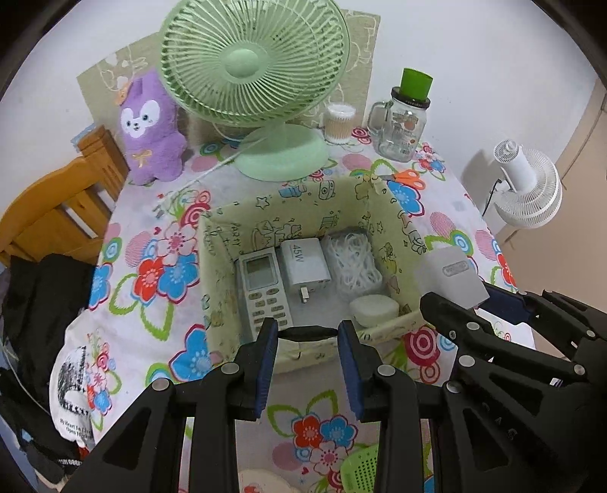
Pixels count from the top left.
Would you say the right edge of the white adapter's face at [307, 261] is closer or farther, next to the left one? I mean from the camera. farther
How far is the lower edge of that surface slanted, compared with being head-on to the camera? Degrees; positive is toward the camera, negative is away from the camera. 30
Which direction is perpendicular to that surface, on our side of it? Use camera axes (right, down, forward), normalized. [0.15, -0.55, -0.82]
